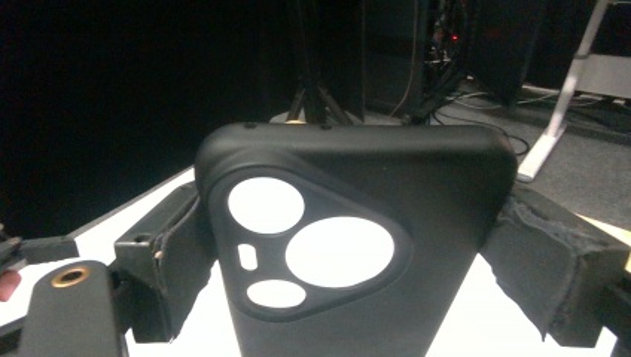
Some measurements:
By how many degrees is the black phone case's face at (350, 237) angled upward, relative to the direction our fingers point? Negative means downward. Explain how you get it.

Normal (right, down, forward): x=0.03, y=0.48, z=-0.88
Fingers: x=-0.01, y=-0.31, z=0.95
Result: -11

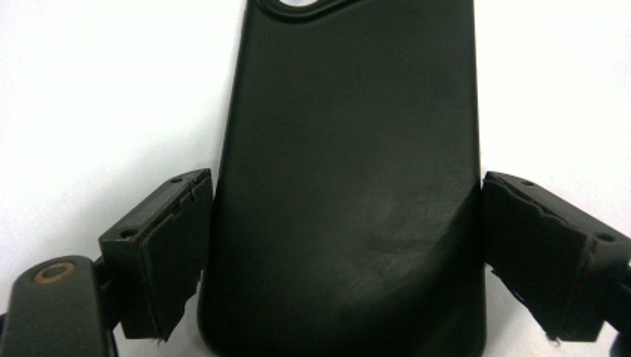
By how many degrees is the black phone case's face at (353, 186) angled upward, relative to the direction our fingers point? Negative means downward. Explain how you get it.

Normal (right, down, forward): x=-0.03, y=-0.25, z=-0.97
Fingers: x=0.00, y=-0.30, z=0.95
Result: 32

